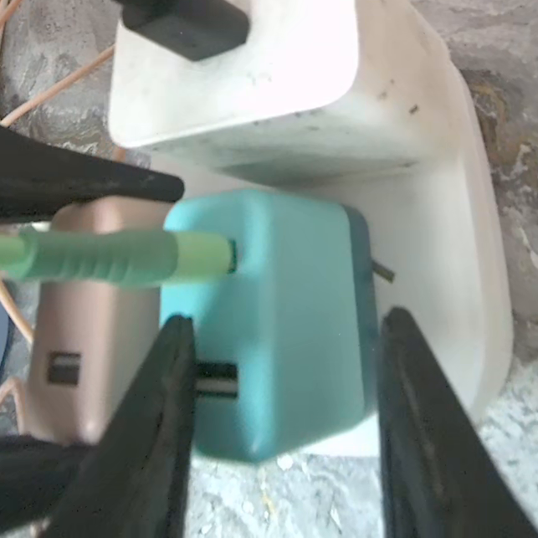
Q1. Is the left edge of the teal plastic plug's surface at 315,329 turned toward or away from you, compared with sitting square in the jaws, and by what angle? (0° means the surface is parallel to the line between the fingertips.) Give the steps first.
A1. Normal (right, down, forward): [0.76, -0.02, -0.65]
Line between the fingertips: [1.00, -0.01, 0.00]
Result: Toward by 50 deg.

